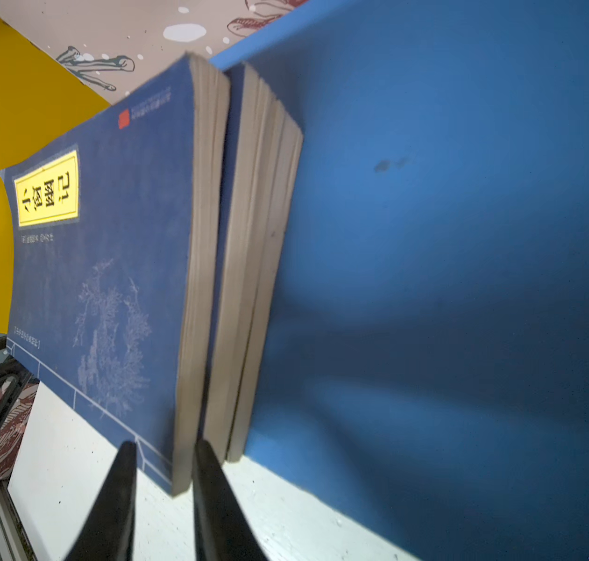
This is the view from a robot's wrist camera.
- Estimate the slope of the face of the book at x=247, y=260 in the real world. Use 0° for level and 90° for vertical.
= 81 degrees
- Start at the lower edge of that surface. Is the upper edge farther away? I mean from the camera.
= No
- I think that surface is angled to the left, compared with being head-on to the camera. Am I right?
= No
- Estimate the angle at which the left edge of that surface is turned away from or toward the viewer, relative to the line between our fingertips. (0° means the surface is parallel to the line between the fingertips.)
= 47 degrees toward
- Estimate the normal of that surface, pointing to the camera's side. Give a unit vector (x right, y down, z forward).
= x=0.94, y=0.11, z=-0.33
